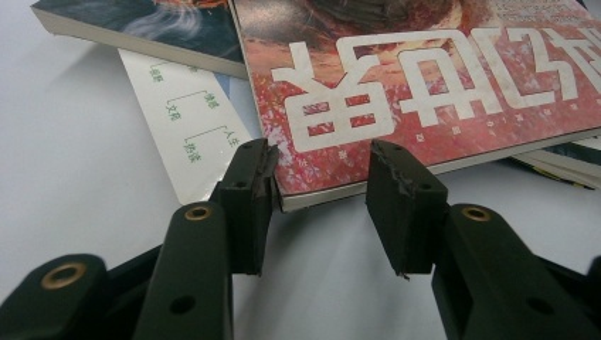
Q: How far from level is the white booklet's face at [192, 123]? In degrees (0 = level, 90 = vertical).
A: 1°
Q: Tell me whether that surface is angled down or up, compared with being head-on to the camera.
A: up
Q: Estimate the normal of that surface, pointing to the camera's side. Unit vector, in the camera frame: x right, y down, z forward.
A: (0.09, -0.52, -0.85)
